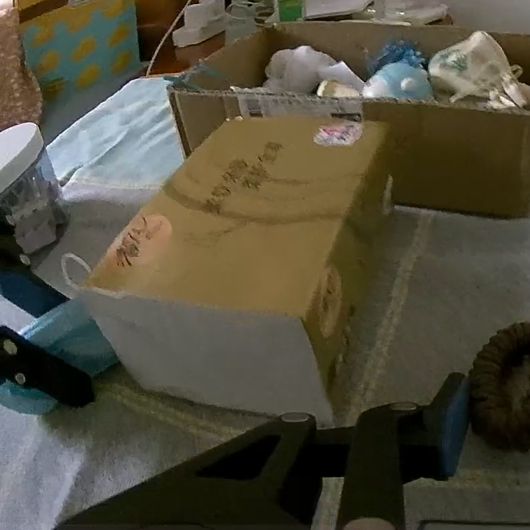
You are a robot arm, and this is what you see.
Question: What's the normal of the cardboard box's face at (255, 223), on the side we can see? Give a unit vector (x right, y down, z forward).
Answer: x=-0.21, y=-0.74, z=-0.64

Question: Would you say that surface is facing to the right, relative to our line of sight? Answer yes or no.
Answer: No.

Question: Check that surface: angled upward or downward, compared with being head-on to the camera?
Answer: Up.

